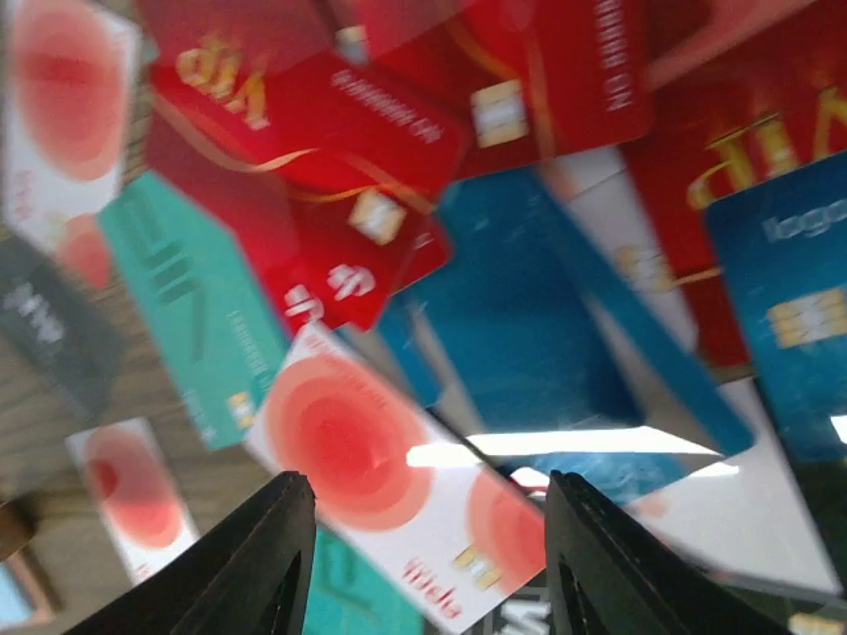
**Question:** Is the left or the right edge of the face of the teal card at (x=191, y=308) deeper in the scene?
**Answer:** Left

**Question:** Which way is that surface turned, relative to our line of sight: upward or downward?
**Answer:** Down

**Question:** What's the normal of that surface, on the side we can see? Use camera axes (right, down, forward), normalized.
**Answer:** (-0.43, 0.27, -0.86)

